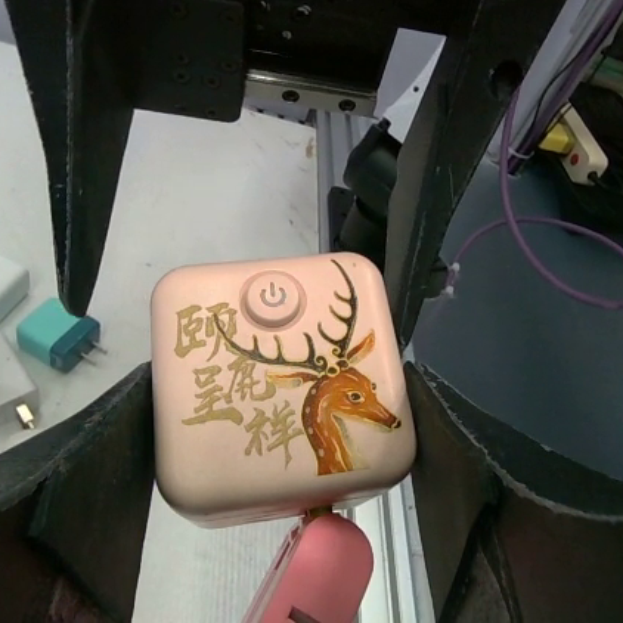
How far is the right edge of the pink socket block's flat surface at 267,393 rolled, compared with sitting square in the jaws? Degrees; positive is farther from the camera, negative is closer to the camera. 5
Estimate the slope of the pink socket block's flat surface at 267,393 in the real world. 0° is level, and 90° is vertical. 23 degrees
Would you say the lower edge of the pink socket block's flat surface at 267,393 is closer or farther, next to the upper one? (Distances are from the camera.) Closer
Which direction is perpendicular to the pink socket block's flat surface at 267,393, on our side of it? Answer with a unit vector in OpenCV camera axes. [0.08, -0.37, -0.93]
